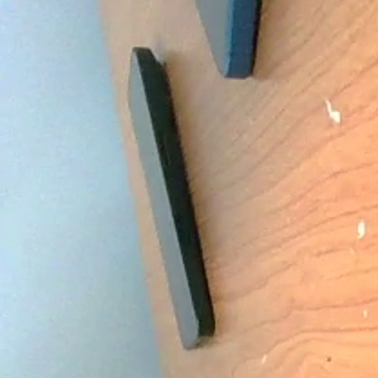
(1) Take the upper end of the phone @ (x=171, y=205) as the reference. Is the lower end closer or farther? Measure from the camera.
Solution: closer
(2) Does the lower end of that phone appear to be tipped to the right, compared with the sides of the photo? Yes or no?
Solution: yes
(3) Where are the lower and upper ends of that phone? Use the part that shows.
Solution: (x=201, y=346) and (x=137, y=47)
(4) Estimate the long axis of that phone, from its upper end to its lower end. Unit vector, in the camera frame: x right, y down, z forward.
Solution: x=0.14, y=0.94, z=-0.31
